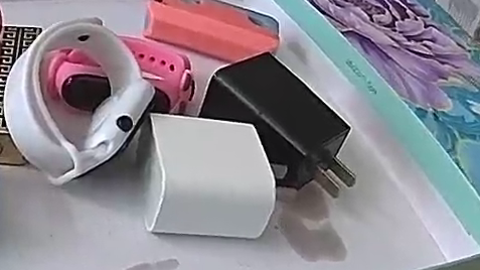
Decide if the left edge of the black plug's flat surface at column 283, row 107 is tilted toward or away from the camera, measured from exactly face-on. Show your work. Normal (right, down, forward): [0.35, -0.70, -0.63]
Result: toward
